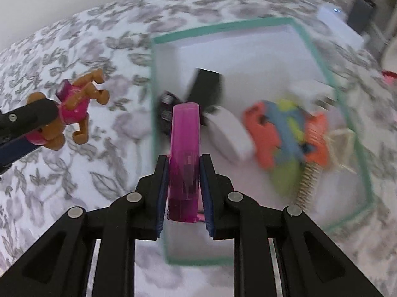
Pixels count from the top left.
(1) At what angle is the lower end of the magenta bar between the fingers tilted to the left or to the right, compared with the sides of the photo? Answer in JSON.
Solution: {"direction": "left", "degrees": 4}
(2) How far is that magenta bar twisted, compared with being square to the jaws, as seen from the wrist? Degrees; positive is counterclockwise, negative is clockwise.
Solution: -5
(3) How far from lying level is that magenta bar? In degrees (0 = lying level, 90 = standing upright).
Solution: 2°.
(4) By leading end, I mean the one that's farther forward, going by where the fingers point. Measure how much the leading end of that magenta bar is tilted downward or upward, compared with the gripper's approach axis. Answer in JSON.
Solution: {"direction": "up", "degrees": 50}
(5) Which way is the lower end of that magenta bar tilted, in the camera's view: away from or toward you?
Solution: Toward.
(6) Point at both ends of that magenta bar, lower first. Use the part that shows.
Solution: [180, 222] and [188, 102]
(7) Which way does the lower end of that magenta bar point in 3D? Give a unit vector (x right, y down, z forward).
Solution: x=-0.04, y=0.97, z=-0.24
